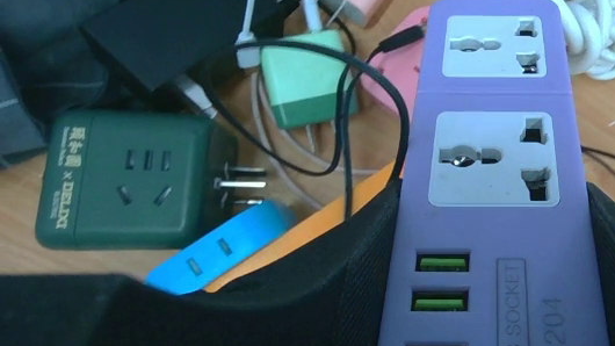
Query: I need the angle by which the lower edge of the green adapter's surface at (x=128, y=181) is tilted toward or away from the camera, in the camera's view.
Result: Toward the camera by 7°.
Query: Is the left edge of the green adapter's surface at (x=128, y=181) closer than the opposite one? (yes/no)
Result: No.
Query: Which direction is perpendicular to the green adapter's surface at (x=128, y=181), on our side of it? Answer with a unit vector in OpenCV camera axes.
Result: (-0.12, -0.11, -0.99)
